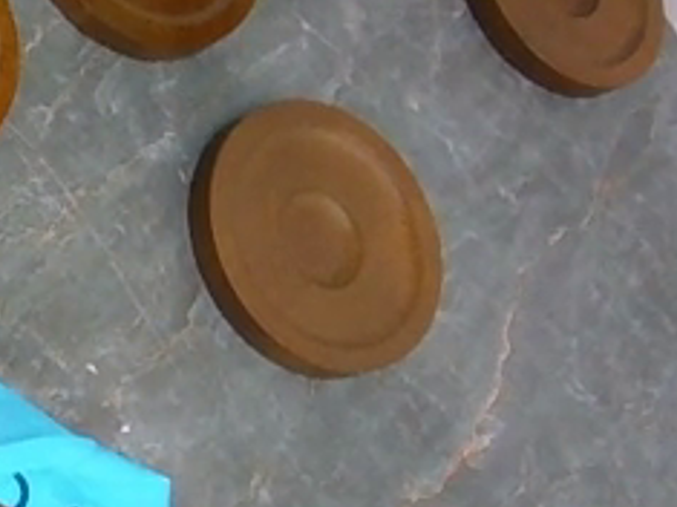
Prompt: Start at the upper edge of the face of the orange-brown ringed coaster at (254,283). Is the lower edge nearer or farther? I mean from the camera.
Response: Nearer

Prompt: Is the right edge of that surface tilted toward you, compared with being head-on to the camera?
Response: No

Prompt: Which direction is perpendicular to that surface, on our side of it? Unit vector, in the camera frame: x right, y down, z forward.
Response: x=0.71, y=-0.27, z=-0.64

